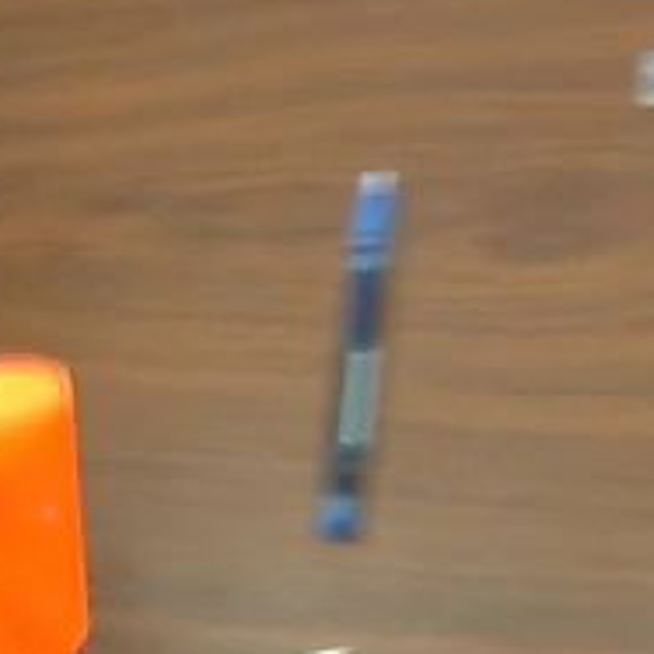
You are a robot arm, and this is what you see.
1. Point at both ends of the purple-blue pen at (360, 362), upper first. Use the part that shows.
(380, 172) and (341, 541)
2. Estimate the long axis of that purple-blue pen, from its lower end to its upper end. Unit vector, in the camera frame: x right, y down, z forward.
[0.07, -0.89, 0.45]
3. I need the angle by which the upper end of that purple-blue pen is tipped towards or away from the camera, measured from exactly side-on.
26 degrees away
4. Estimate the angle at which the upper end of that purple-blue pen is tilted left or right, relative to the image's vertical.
6 degrees right
